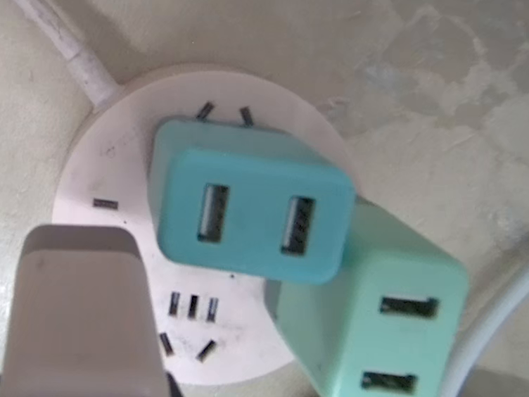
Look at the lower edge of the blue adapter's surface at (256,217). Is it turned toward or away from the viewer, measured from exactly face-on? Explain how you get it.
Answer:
Normal (right, down, forward): (0.26, 0.29, -0.92)
Result: away
